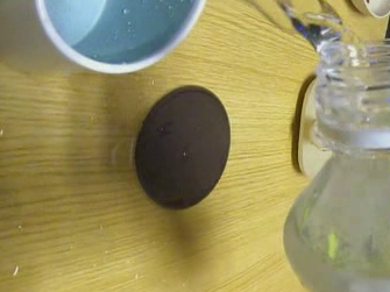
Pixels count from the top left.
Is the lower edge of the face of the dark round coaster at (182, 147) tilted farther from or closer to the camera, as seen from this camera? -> Farther from the camera
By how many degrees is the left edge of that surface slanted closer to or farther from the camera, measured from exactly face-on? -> Closer to the camera by 41°
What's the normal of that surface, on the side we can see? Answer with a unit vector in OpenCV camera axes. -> [0.67, 0.15, -0.73]
